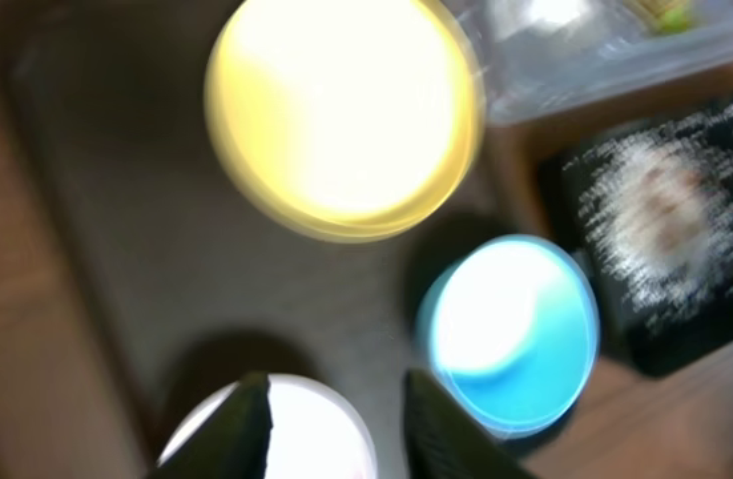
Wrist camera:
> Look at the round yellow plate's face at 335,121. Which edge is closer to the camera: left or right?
left
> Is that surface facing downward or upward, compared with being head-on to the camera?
up
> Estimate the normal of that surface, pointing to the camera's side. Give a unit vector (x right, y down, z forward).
[0.32, -0.09, -0.94]
